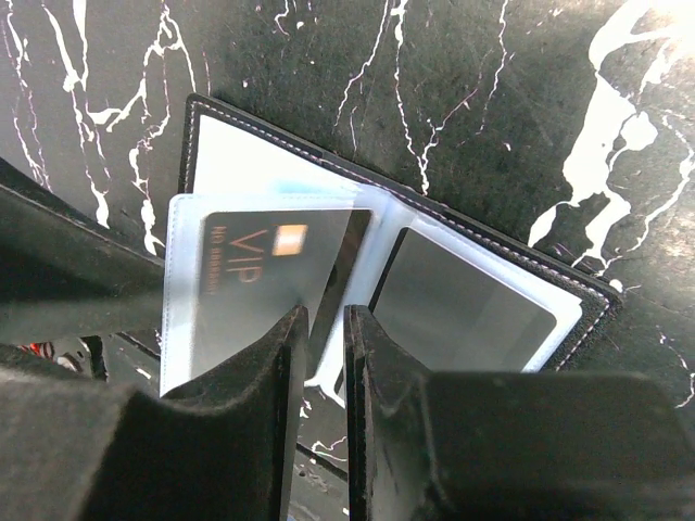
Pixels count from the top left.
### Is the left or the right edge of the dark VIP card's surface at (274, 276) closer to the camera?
left

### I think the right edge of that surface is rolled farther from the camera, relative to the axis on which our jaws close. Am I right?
yes

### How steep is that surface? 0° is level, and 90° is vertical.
54°

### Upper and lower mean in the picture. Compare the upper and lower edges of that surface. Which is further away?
lower

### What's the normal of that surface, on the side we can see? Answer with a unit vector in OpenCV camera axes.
x=0.44, y=0.59, z=-0.68

